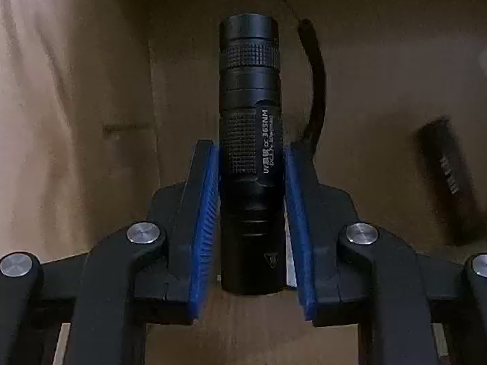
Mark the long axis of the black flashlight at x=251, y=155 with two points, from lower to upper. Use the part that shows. x=254, y=295 and x=248, y=13
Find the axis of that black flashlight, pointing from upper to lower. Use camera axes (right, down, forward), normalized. (0.02, 1.00, 0.03)
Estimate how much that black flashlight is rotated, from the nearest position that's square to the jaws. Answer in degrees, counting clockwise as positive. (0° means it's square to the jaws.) -1
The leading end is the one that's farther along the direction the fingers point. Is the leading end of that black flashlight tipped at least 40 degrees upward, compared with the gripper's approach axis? Yes.
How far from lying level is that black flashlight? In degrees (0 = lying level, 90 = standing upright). 11 degrees.
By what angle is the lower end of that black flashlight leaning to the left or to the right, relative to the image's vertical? Right by 1 degree.
